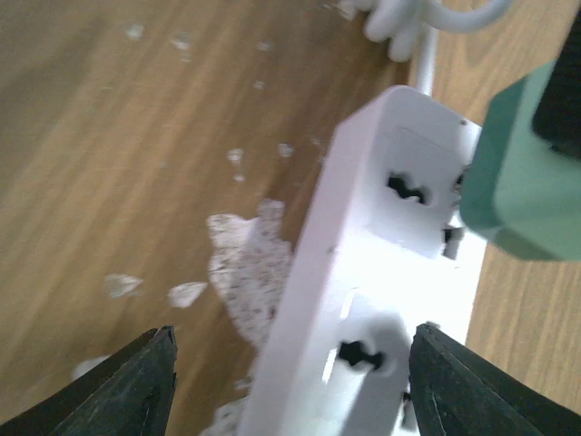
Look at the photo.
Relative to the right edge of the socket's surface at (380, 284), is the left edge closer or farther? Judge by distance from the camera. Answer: closer
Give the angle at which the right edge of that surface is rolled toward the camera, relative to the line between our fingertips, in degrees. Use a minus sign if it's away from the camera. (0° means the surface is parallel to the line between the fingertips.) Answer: -19
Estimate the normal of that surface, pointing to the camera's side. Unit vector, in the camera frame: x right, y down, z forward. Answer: (0.31, -0.11, -0.94)
